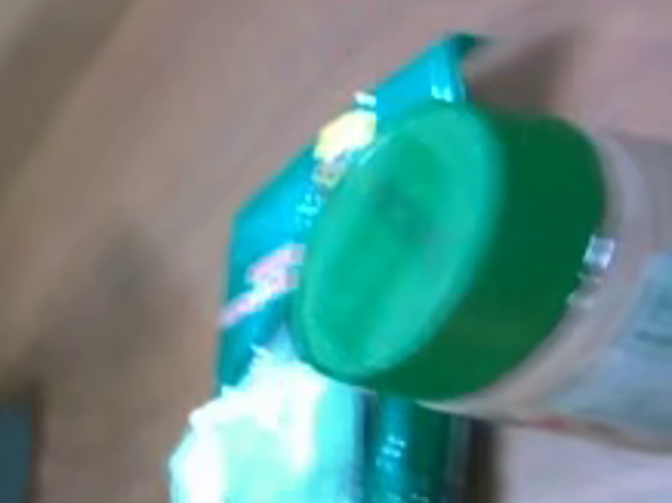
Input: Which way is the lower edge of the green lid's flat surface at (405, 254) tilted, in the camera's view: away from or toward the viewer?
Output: Toward the viewer
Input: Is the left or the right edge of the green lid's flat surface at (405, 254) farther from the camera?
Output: The left edge
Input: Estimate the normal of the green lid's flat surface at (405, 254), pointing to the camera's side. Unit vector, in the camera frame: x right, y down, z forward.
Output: x=-0.83, y=-0.24, z=-0.50
